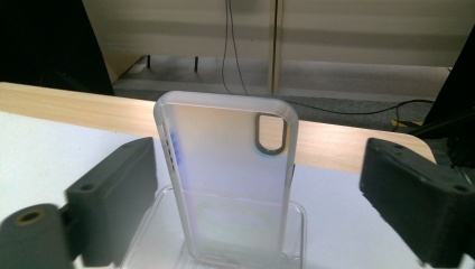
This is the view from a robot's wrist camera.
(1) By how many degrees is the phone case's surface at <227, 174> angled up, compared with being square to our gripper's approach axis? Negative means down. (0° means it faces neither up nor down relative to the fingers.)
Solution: -22
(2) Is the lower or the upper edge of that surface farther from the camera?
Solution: lower
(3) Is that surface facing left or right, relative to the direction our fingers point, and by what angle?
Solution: 12 deg left
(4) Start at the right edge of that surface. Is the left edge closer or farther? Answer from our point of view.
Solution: farther
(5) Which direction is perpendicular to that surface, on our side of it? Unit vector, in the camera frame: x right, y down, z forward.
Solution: [-0.18, 0.63, -0.76]
